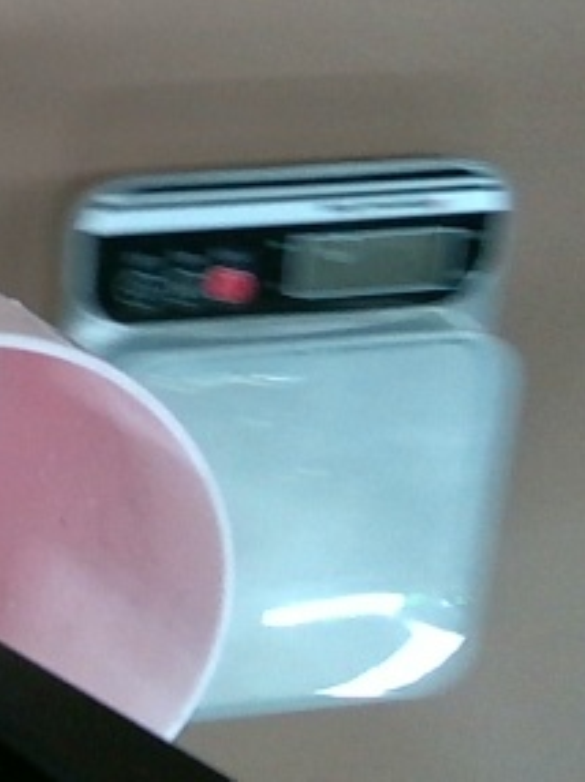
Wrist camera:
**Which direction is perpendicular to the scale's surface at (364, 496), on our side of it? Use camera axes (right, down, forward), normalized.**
x=0.50, y=0.51, z=-0.70

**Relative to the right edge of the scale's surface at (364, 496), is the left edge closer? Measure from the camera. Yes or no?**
yes

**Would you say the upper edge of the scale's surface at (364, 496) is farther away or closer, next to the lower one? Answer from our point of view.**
closer

